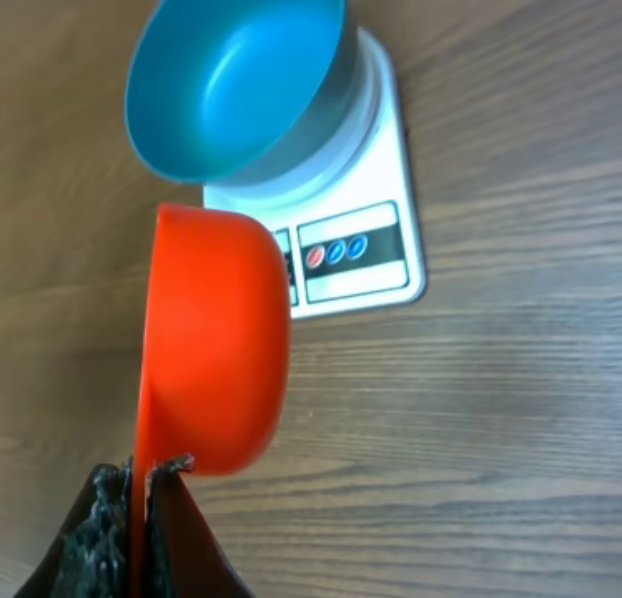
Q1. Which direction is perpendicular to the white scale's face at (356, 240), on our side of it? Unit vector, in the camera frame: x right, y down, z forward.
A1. [-0.42, -0.06, -0.91]

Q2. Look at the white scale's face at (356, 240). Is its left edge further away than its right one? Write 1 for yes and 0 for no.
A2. 1

